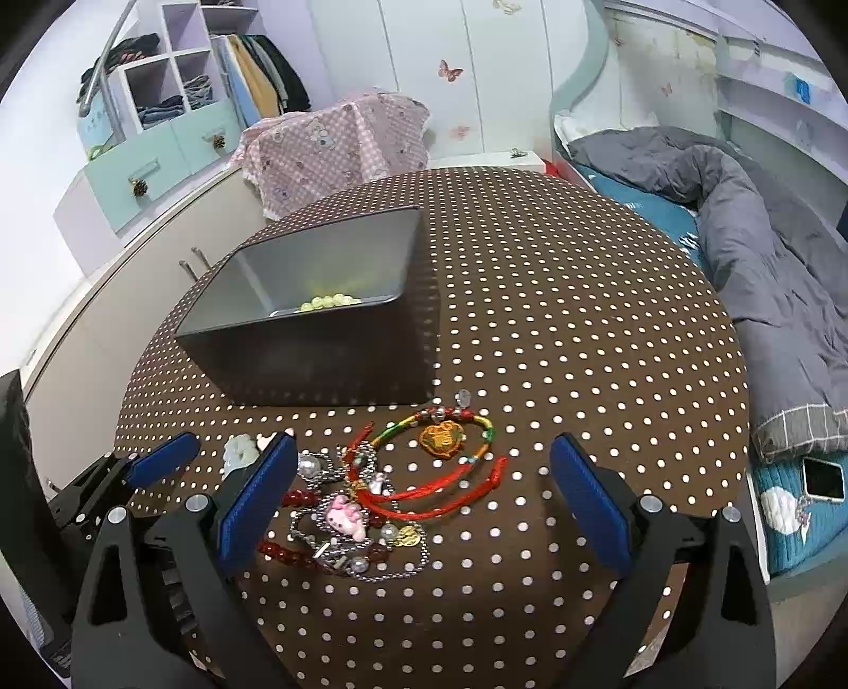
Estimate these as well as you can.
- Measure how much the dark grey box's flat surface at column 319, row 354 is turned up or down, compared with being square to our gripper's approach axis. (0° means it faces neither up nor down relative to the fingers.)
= 32 degrees down
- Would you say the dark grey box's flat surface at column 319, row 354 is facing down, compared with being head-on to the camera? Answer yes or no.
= Yes
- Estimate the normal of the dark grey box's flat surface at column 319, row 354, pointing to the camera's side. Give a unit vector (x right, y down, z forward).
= (-0.06, 0.72, -0.69)
